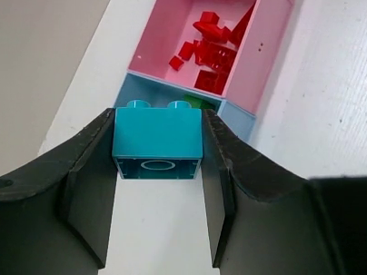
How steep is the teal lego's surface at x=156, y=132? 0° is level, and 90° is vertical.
40 deg.

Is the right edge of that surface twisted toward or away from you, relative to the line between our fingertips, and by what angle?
Away by 4 deg.

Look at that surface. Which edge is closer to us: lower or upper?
Lower.

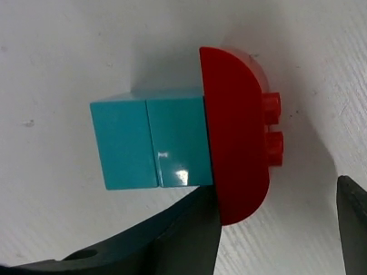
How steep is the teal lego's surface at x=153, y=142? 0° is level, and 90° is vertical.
2 deg.

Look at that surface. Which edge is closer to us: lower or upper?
Upper.

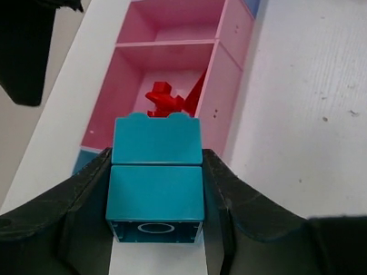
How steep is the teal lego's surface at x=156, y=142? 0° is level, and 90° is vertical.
34 deg.

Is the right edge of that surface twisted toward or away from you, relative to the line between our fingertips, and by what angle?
Away by 1 deg.

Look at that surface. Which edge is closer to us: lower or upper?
Lower.

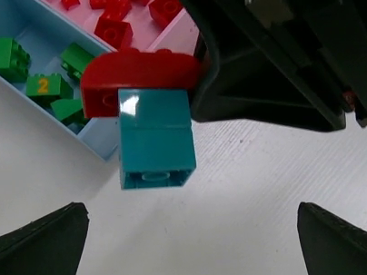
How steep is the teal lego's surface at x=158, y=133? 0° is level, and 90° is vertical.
14 deg.

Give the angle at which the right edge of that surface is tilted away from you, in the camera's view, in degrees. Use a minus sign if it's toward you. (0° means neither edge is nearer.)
5

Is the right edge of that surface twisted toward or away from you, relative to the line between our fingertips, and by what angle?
Away by 11 deg.

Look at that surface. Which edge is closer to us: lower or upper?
Lower.

